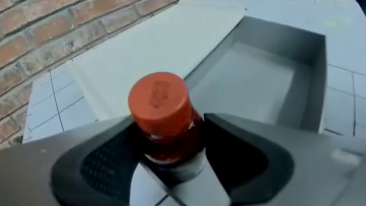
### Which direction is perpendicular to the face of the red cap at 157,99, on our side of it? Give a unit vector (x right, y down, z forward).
x=-0.11, y=-0.49, z=-0.87

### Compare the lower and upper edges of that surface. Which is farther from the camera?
upper

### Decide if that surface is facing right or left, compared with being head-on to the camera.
left

